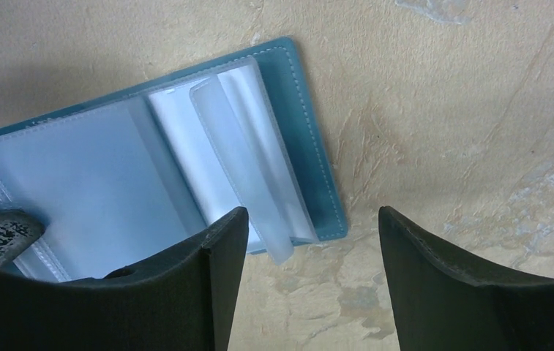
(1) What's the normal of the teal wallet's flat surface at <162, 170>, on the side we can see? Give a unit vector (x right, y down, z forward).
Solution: (-0.21, 0.37, -0.91)
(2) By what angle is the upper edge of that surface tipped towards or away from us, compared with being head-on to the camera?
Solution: Towards us by 24 degrees.
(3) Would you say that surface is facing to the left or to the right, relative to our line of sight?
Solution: To the left.
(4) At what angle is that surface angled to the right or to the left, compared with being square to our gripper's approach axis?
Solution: To the left by 6 degrees.
